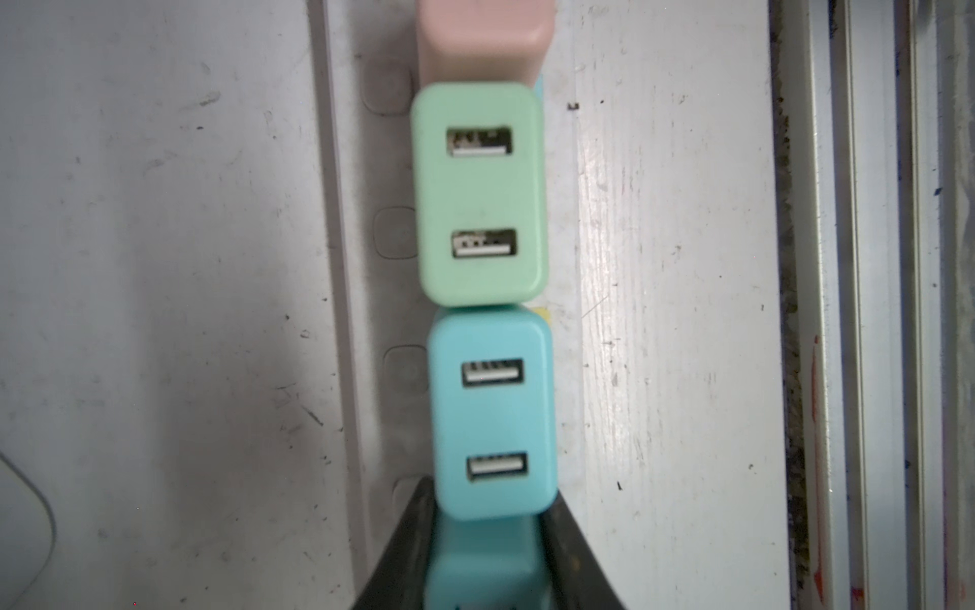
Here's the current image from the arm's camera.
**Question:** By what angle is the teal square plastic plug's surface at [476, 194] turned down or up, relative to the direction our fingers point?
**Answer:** up by 24 degrees

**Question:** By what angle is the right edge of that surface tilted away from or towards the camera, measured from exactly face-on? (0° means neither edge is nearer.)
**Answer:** away by 3 degrees

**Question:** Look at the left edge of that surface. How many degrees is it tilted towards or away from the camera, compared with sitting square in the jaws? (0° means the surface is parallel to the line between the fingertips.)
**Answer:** towards by 4 degrees

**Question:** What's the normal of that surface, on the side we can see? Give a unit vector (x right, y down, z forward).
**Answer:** (0.08, 0.07, -0.99)

